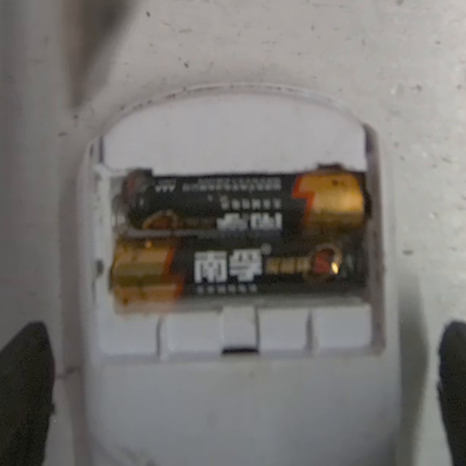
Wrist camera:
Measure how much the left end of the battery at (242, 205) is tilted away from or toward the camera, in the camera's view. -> 0°
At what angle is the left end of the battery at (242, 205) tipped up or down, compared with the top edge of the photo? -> 2° down
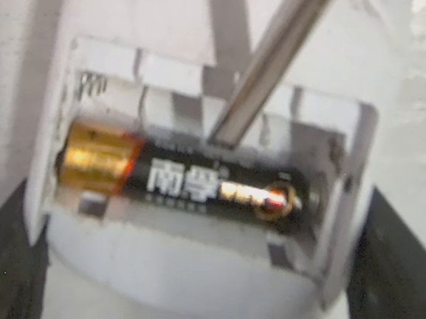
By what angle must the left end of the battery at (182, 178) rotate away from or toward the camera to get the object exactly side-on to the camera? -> Turn it 12° away from the camera
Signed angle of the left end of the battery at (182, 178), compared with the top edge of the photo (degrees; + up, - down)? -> 14
